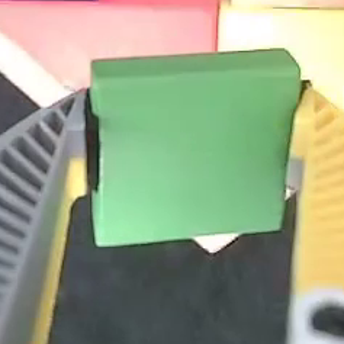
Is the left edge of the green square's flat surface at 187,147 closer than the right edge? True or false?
true
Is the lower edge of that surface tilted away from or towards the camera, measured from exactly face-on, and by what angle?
34° away from the camera
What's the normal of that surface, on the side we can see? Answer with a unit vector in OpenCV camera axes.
(0.11, 0.59, -0.80)
